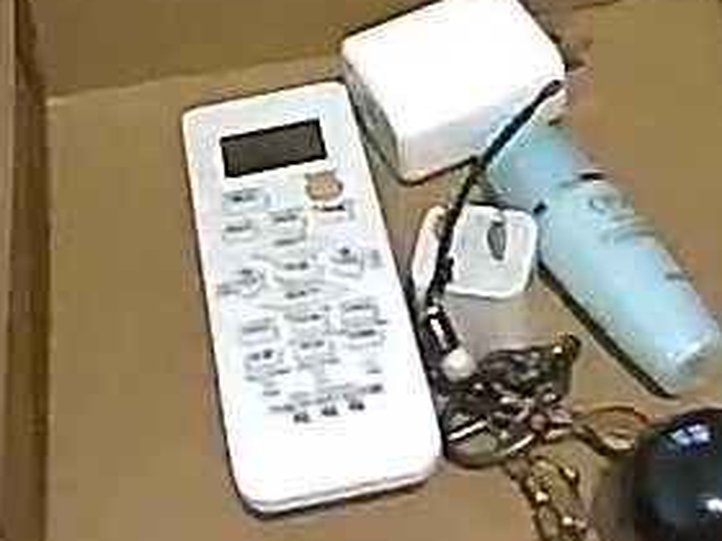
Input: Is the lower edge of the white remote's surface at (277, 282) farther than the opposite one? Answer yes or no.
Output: no
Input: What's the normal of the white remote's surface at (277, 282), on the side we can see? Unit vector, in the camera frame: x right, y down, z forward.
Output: [-0.13, -0.69, -0.71]
